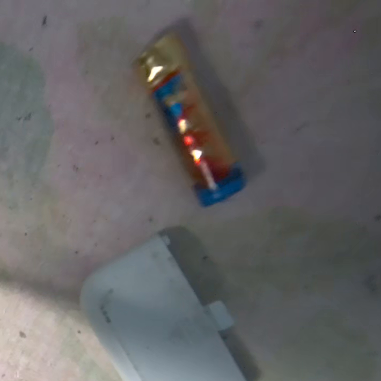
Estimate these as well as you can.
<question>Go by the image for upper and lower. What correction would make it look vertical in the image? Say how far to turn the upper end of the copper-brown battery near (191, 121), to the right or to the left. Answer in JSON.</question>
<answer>{"turn": "right", "degrees": 25}</answer>
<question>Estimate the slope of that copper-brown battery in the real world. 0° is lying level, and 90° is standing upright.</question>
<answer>2°</answer>
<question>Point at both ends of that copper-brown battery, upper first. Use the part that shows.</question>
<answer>(154, 41) and (226, 198)</answer>
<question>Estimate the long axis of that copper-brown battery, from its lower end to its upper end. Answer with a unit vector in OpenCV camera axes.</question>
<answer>(-0.44, -0.89, -0.07)</answer>
